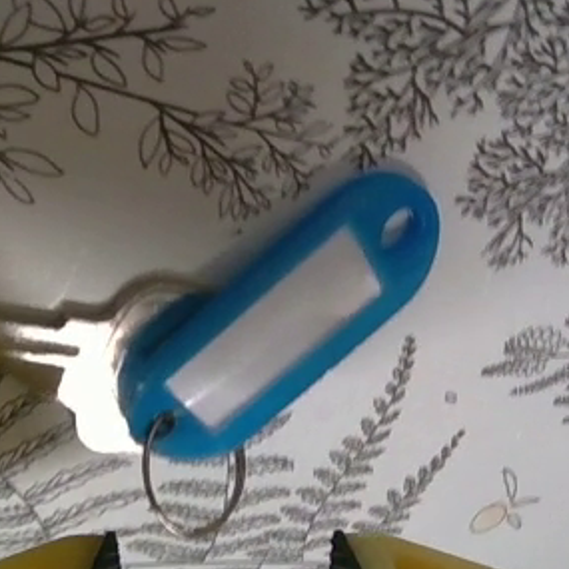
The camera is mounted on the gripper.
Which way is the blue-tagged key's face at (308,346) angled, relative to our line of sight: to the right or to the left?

to the right

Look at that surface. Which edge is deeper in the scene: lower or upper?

the lower edge

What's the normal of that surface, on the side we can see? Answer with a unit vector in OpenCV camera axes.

[0.44, 0.42, -0.79]

